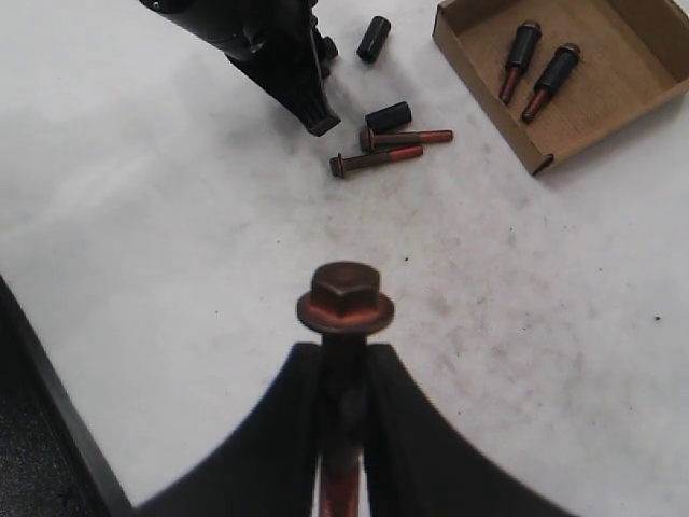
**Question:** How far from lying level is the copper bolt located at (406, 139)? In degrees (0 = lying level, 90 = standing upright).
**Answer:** 6°

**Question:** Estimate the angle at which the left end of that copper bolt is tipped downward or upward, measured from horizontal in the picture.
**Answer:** down by 3°

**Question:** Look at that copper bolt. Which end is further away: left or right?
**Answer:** right

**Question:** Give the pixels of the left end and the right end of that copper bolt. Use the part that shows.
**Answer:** (360, 141) and (452, 136)

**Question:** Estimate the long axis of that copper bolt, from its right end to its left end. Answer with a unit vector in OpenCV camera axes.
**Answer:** [-0.99, 0.08, -0.09]

